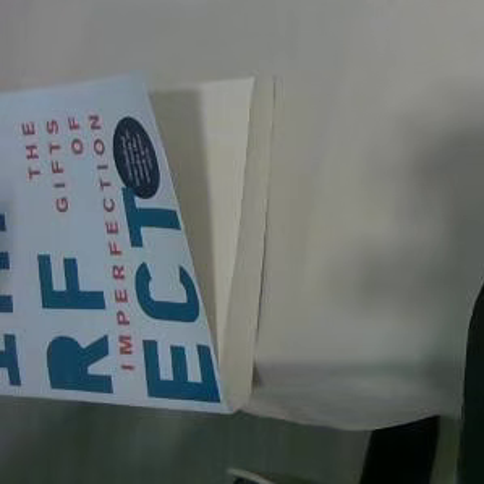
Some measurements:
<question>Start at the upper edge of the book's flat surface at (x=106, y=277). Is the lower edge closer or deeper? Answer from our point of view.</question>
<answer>Deeper</answer>
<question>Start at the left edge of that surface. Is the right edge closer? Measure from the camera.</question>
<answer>Yes</answer>
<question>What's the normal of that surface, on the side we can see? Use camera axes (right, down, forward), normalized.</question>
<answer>[-0.68, 0.25, -0.69]</answer>
